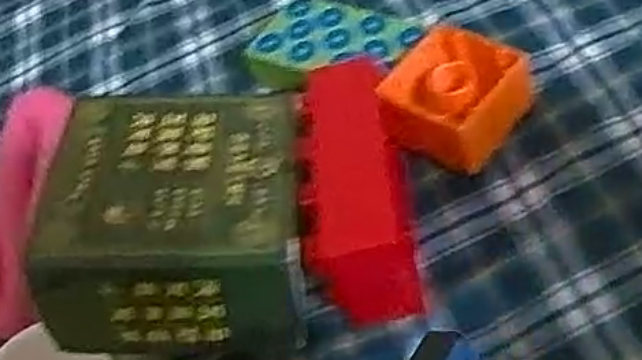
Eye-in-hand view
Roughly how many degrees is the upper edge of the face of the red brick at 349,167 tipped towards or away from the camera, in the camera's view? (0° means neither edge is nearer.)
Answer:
Away from the camera by 41°
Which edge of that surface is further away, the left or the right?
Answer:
The left edge
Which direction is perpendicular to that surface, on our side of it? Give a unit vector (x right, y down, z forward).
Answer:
(-0.28, -0.62, -0.73)
